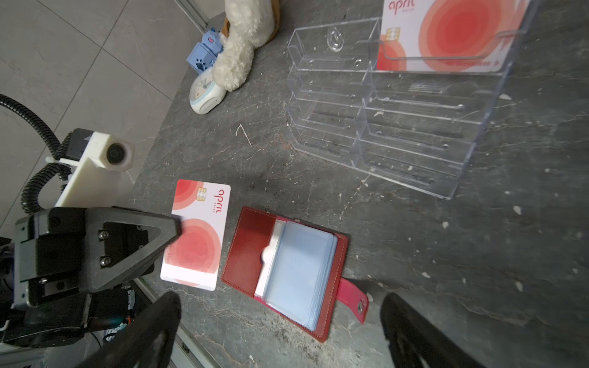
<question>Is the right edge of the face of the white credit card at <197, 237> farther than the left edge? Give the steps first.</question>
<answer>Normal (right, down, forward): [-0.15, -0.14, -0.98]
Result: no</answer>
